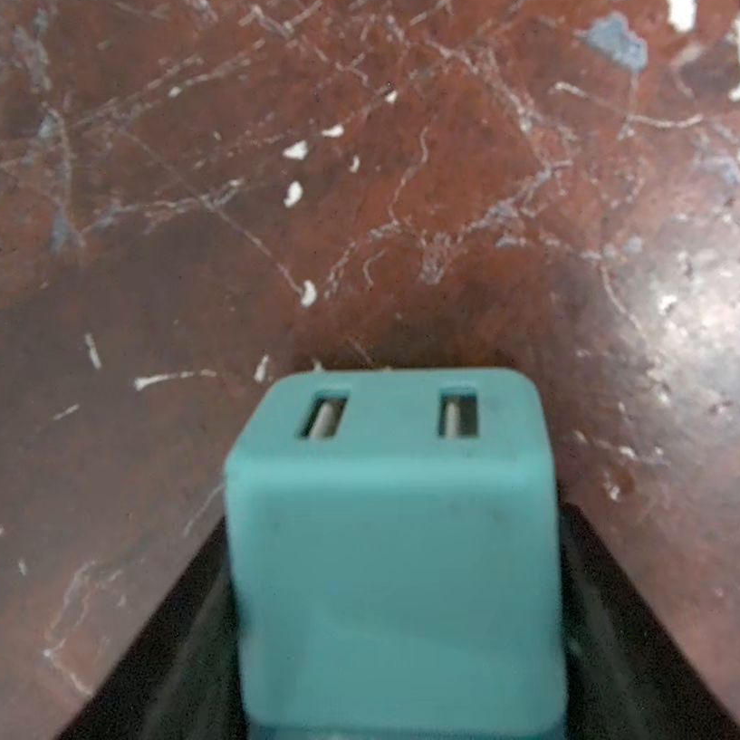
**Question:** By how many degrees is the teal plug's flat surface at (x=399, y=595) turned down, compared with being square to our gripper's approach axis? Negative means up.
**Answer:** -22

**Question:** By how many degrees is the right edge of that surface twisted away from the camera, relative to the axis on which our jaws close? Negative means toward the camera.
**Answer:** -6

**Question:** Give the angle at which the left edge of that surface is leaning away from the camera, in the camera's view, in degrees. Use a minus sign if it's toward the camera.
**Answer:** 7

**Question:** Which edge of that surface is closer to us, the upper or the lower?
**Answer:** The upper edge

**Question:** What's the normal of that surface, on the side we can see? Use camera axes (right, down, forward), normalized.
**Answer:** x=-0.15, y=0.33, z=-0.93

